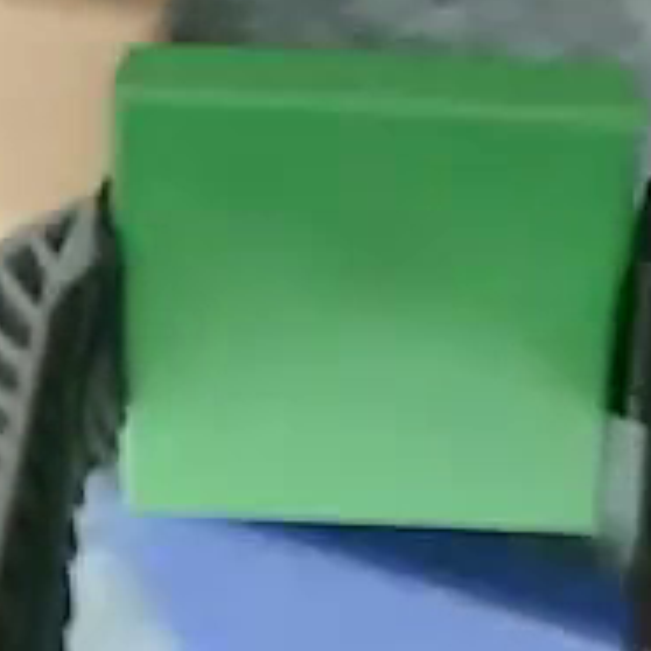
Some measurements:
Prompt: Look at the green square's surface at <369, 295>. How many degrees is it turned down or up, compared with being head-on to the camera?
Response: Down by 34 degrees.

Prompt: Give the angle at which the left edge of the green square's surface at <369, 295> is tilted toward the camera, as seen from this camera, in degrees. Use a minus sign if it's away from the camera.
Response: -2

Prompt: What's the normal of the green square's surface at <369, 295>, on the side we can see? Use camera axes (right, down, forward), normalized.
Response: (-0.05, 0.57, -0.82)

